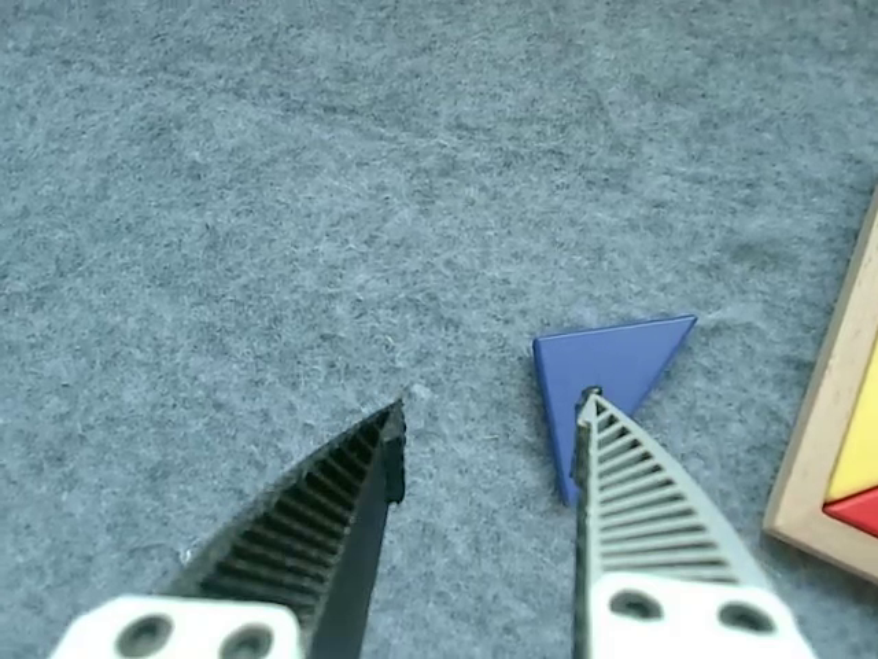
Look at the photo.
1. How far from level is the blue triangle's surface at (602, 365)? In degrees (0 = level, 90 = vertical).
4 deg
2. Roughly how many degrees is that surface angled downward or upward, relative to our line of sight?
15 deg upward
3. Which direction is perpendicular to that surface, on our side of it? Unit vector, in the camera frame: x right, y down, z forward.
[-0.03, -0.31, -0.95]
